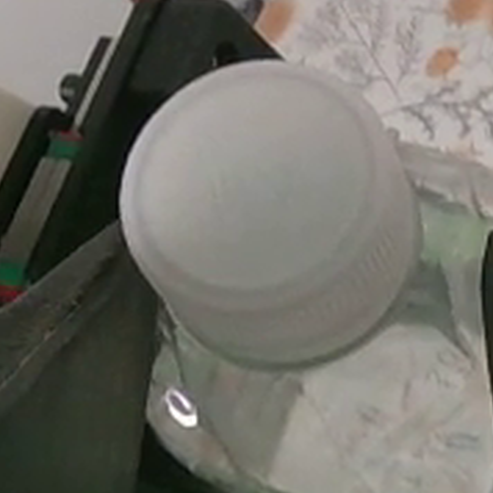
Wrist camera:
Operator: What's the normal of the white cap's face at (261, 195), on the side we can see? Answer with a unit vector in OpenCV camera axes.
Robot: [-0.30, -0.35, -0.89]
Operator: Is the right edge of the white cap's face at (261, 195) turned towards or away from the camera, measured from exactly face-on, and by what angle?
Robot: 18° towards the camera.
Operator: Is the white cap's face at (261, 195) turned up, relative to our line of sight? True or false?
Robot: True.
